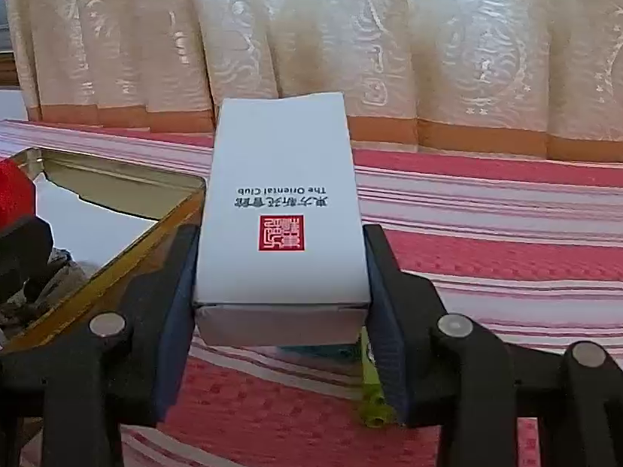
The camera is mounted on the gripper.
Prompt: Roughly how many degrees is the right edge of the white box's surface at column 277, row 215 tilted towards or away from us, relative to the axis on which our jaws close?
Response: Towards by 2 degrees.

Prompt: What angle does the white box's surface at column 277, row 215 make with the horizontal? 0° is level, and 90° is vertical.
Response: 24 degrees.

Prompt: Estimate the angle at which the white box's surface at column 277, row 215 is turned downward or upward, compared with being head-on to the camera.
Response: Up by 37 degrees.

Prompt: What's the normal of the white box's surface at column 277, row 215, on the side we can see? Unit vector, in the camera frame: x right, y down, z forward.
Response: x=0.02, y=-0.57, z=-0.82

